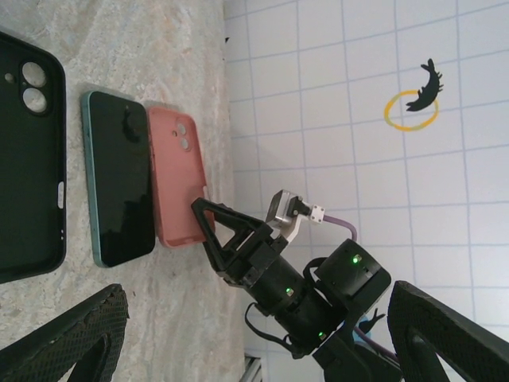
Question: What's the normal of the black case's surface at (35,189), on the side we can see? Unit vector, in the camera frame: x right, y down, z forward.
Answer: [0.94, -0.05, -0.33]

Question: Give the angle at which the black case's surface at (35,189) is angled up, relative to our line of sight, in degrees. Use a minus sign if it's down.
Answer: 4

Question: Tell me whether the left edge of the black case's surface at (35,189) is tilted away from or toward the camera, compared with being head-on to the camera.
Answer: Toward

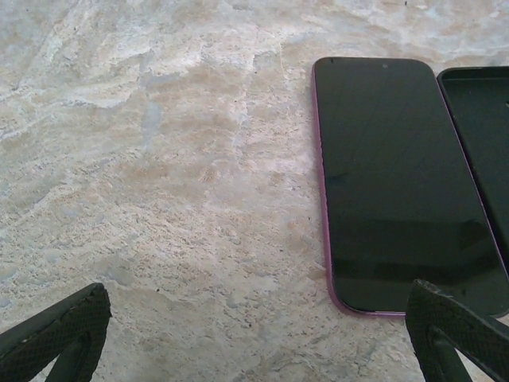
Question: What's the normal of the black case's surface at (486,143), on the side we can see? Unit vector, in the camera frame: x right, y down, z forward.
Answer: [-0.04, -0.51, -0.86]

